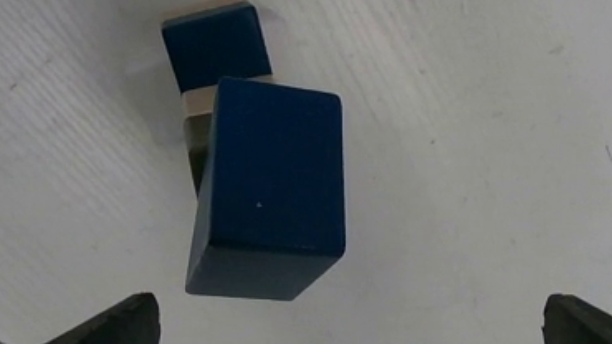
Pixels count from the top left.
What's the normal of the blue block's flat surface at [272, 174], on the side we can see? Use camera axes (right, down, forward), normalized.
(0.24, -0.37, -0.90)

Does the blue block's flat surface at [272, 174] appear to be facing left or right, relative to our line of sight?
right

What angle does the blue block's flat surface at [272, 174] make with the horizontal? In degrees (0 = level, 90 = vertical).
42 degrees

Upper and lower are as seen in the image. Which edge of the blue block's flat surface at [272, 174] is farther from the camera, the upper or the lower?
the upper edge

